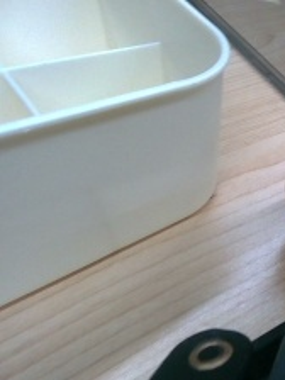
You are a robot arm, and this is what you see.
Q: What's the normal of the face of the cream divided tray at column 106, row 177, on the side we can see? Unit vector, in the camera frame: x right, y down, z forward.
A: (0.47, 0.68, -0.56)
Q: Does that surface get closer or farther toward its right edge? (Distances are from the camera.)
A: Farther.
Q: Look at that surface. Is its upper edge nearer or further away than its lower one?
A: Nearer.
